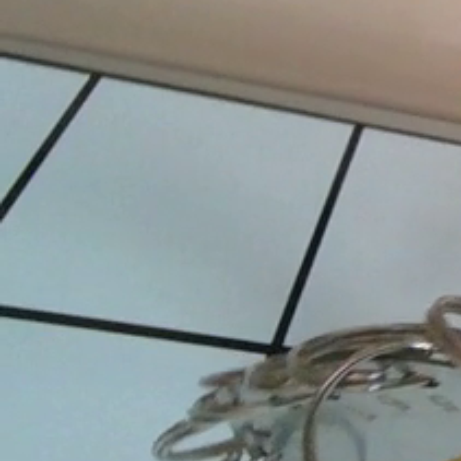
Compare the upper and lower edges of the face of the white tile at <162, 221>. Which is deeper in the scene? upper
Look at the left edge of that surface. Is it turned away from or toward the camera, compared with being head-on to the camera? away
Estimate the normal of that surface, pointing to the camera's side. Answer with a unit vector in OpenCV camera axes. x=-0.12, y=-0.54, z=-0.83
